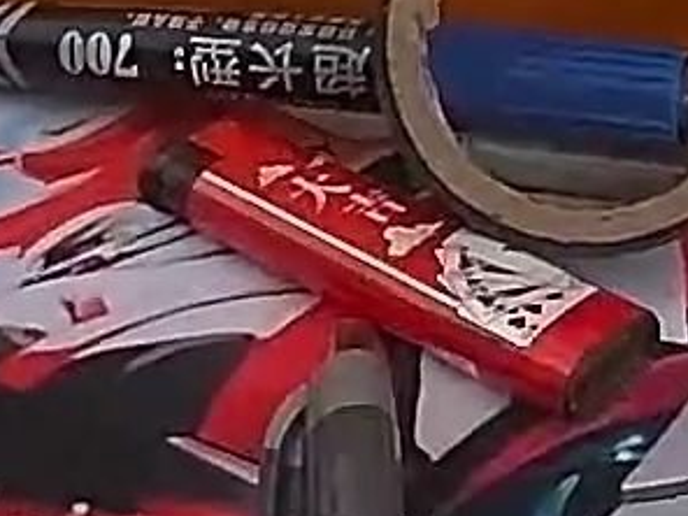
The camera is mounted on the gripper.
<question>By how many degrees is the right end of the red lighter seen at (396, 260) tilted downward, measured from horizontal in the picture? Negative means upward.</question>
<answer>27</answer>
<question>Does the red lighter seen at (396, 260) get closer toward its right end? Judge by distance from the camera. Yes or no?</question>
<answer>Yes</answer>
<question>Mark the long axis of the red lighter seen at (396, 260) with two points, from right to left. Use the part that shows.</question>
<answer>(634, 384) and (157, 136)</answer>
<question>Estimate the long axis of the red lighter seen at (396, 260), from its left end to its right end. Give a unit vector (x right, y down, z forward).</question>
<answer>x=0.70, y=0.37, z=-0.61</answer>
